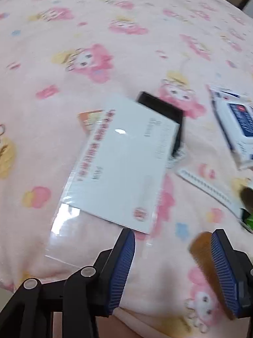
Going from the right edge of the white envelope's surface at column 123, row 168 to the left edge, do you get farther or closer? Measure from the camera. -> closer
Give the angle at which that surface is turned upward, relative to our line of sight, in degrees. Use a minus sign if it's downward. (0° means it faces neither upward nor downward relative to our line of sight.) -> 21
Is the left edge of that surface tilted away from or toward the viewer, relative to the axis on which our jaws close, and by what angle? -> toward the viewer by 24°
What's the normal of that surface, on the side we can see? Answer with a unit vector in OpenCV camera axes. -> (0.23, -0.34, -0.91)
